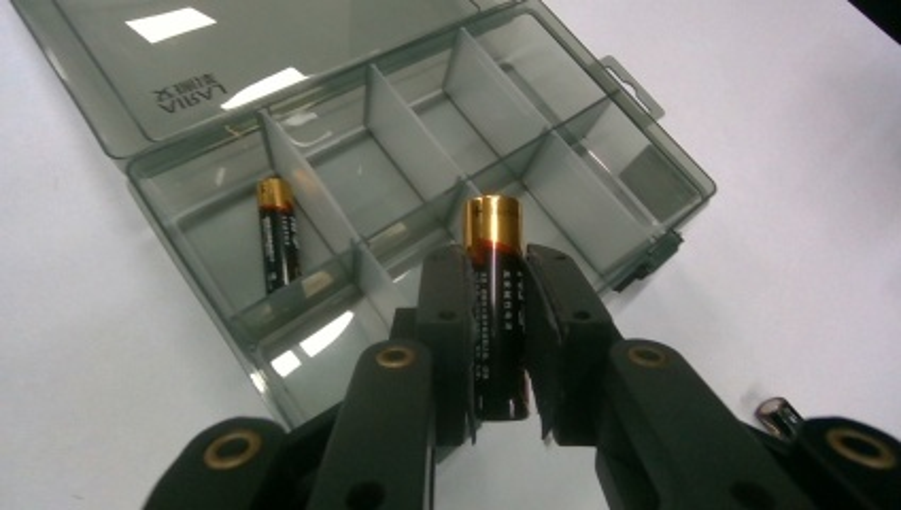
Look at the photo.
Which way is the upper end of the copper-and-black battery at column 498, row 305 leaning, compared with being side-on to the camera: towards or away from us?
Away from us
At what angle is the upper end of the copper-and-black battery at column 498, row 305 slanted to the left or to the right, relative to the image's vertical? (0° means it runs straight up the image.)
To the left by 4 degrees
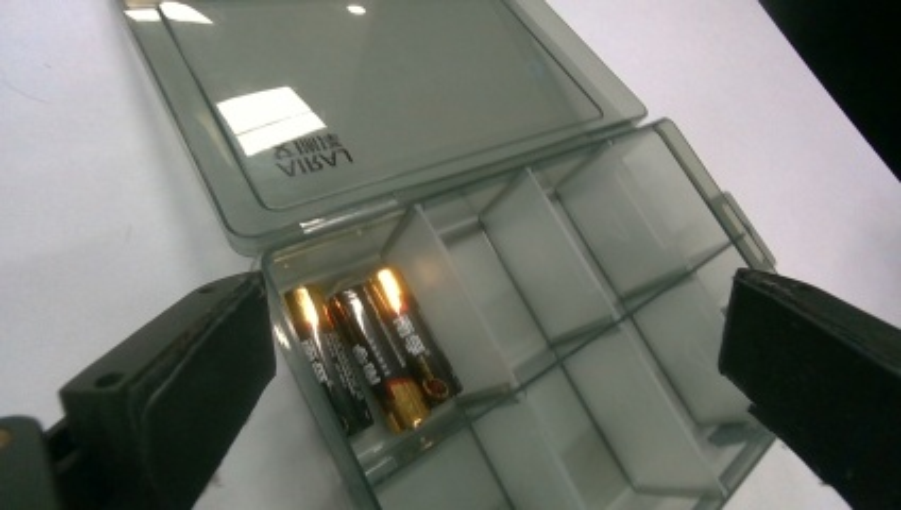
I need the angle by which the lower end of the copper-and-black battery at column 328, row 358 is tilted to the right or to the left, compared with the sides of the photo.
To the right by 25 degrees
